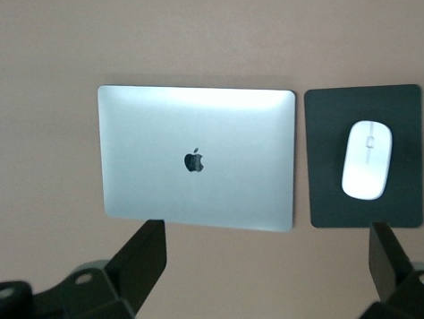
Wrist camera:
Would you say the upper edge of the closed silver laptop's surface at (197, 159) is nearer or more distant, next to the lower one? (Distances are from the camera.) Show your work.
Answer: Normal (right, down, forward): x=-0.33, y=0.27, z=-0.91
Result: nearer
